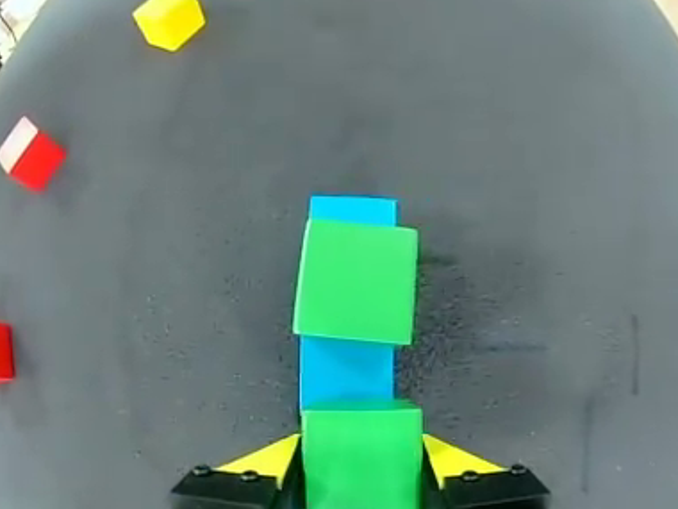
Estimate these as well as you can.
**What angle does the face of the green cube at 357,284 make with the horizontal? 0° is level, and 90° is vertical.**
2 degrees

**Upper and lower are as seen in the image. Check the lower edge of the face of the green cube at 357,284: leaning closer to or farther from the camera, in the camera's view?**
Closer to the camera

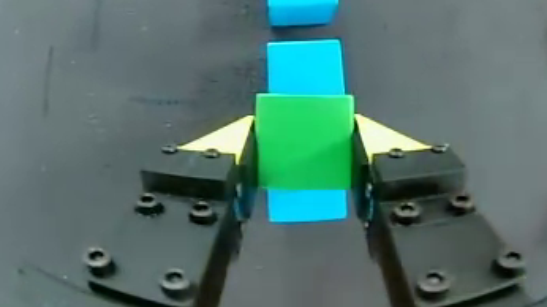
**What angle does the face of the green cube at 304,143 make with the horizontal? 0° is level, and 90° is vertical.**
8 degrees

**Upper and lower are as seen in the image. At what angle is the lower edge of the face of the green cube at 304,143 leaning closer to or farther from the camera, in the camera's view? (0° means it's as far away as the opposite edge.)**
10 degrees farther from the camera

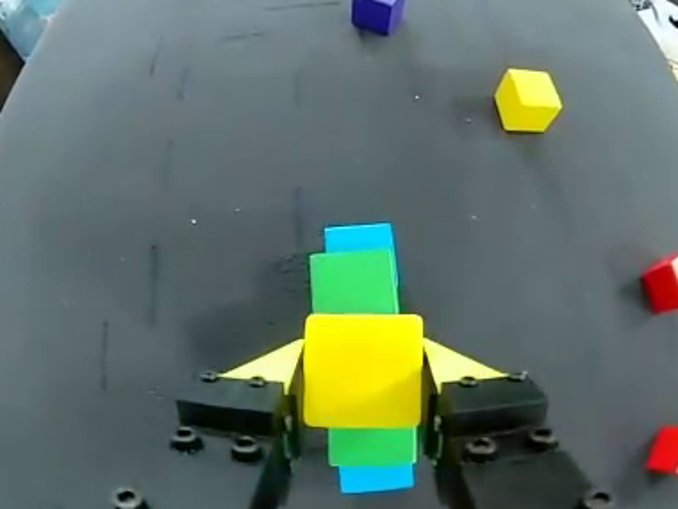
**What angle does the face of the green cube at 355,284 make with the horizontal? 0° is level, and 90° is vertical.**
0 degrees

